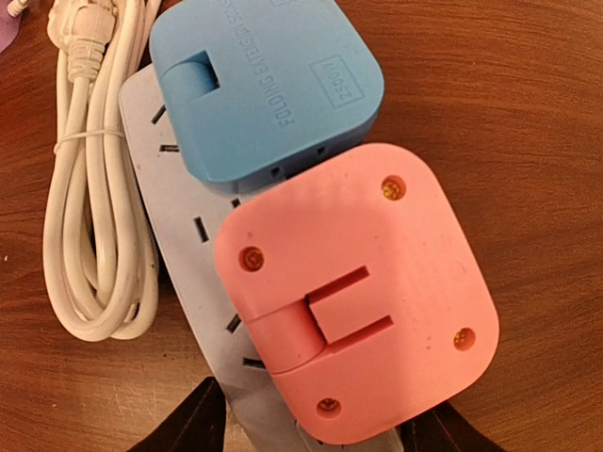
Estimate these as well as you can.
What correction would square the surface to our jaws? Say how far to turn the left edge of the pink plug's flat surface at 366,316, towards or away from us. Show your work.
Normal (right, down, forward): [-0.05, -0.08, -1.00]
Line between the fingertips: [1.00, -0.02, -0.03]
Result: turn it towards us by 1°
